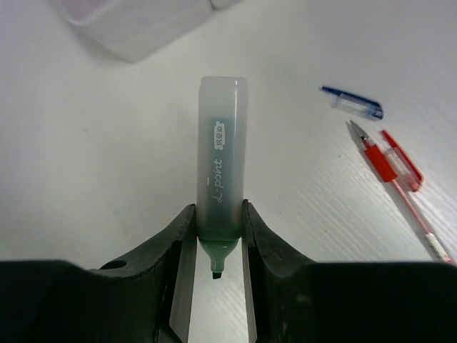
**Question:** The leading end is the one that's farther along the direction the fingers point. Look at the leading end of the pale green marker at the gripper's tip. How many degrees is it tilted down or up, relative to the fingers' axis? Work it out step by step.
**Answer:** Ends: upper <224, 76>; lower <218, 278>
Axis, lower to upper (right, down, forward): x=0.03, y=-0.99, z=-0.12
Fingers: x=0.00, y=-0.76, z=0.65
Result: 47° up.

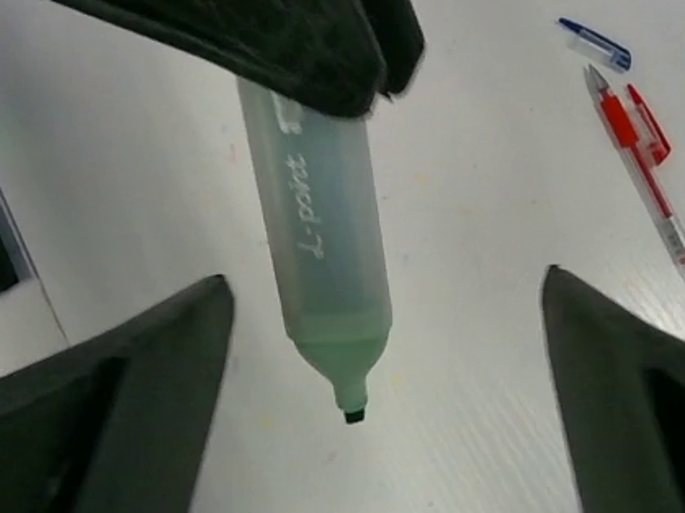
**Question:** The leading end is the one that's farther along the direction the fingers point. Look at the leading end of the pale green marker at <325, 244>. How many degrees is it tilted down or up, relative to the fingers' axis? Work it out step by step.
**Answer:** Ends: upper <286, 71>; lower <365, 420>
Axis, lower to upper (right, down, forward): x=-0.19, y=-0.88, z=-0.42
Fingers: x=0.06, y=-0.82, z=0.58
Result: 62° up.

